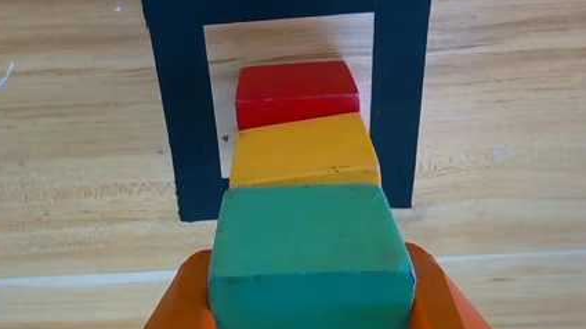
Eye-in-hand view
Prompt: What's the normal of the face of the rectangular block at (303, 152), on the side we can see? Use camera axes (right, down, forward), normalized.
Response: x=-0.13, y=-0.87, z=-0.48

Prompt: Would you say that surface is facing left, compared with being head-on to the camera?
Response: Yep

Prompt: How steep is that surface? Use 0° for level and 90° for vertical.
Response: 86 degrees

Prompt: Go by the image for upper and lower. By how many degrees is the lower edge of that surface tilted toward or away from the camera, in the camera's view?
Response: Toward by 62 degrees

